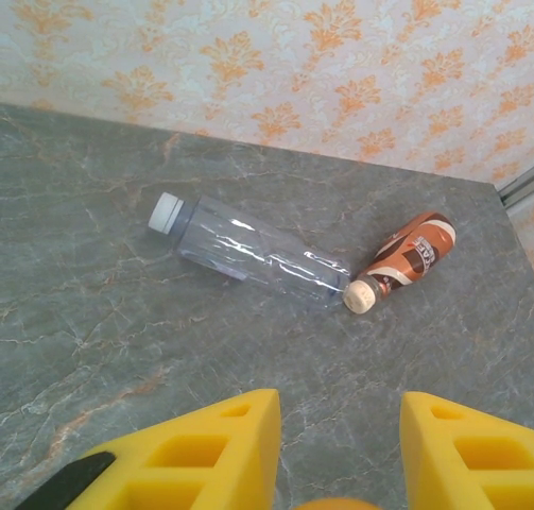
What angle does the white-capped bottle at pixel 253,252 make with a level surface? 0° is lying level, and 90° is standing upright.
2 deg
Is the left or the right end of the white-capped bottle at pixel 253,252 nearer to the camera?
left
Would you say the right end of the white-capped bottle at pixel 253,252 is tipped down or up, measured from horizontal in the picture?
down
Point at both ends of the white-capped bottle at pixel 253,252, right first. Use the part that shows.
345,292 and 154,208
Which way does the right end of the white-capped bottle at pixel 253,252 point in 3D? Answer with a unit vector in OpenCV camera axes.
[0.90, 0.40, 0.18]
